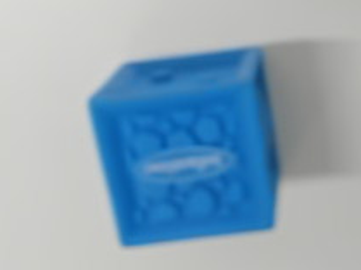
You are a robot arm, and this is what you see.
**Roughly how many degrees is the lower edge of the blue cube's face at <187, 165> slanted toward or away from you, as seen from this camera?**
Away by 20 degrees.

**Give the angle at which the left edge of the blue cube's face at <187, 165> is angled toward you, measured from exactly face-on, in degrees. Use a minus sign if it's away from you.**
-9

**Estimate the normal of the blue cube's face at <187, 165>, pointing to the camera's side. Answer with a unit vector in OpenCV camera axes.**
x=-0.15, y=0.31, z=-0.94

